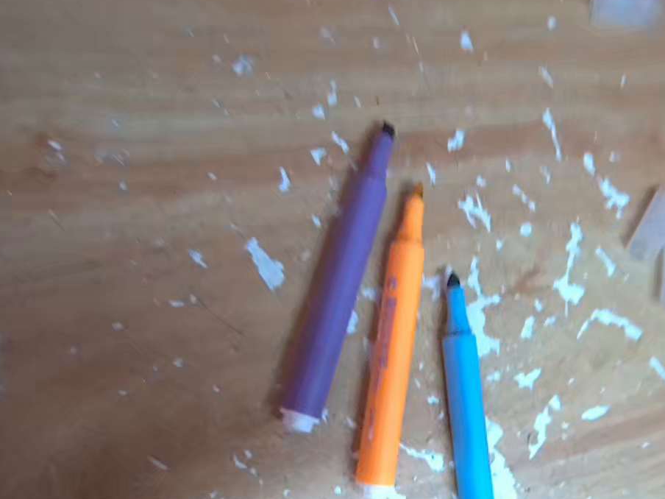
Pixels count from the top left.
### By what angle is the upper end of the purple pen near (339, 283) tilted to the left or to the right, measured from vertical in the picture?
17 degrees right

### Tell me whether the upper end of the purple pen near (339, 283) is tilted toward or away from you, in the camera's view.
Away

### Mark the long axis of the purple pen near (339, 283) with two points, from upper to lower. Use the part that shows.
(387, 123) and (294, 432)

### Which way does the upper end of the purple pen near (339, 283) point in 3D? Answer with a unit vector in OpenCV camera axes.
(0.31, -0.90, 0.30)

